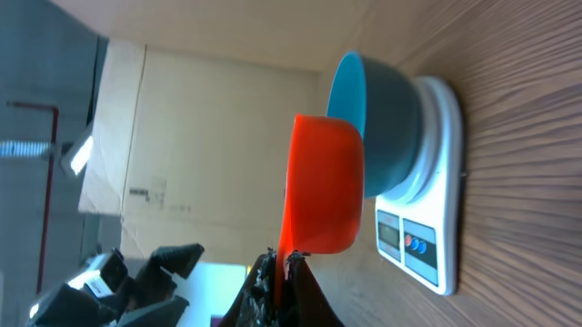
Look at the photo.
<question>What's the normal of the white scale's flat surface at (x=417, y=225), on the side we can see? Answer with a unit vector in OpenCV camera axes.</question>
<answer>x=-0.99, y=-0.01, z=-0.12</answer>
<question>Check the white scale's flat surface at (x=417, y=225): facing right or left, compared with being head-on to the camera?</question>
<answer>left</answer>
